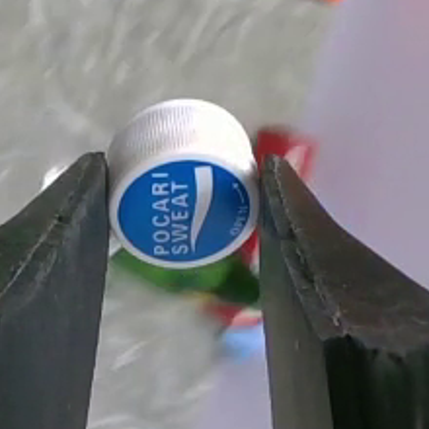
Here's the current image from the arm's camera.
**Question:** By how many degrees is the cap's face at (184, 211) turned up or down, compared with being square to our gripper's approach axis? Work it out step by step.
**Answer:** Normal (right, down, forward): x=0.12, y=0.66, z=-0.75
Fingers: x=0.00, y=-0.87, z=0.50
Result: 19 degrees up

